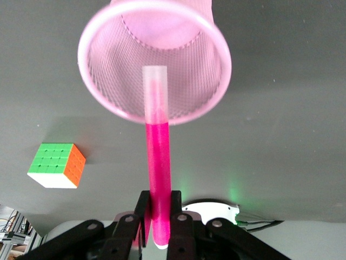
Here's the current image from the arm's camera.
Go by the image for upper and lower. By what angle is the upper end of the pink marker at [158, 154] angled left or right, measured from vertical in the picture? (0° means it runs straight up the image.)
2° left
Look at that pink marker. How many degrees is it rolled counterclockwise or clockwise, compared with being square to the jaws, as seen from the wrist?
0°
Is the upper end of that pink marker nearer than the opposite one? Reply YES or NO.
YES
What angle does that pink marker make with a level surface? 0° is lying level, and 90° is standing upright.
37°
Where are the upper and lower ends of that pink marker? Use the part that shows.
[154, 66] and [162, 248]
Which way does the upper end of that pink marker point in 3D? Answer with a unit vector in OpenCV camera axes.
x=-0.02, y=-0.96, z=-0.28
